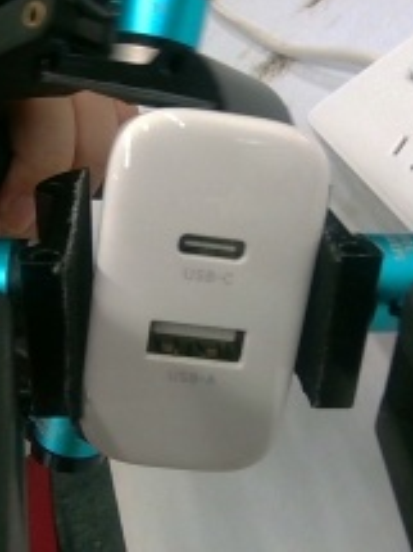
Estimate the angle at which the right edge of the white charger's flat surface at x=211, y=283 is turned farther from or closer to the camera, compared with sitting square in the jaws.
closer by 1 degree

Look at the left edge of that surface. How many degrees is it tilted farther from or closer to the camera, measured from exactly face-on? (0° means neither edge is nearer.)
closer by 7 degrees

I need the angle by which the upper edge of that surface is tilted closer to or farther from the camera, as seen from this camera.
closer by 14 degrees

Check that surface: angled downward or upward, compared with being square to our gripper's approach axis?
up

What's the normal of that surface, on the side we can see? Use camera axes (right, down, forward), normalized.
[0.11, 0.23, -0.97]

